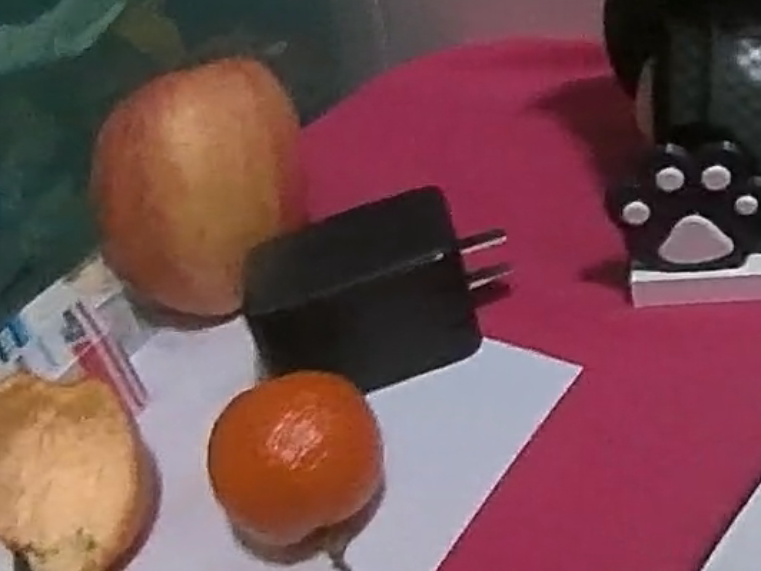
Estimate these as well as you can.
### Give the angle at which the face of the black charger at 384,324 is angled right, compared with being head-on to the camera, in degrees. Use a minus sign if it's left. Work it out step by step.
Normal (right, down, forward): [0.13, 0.50, -0.85]
Result: 10

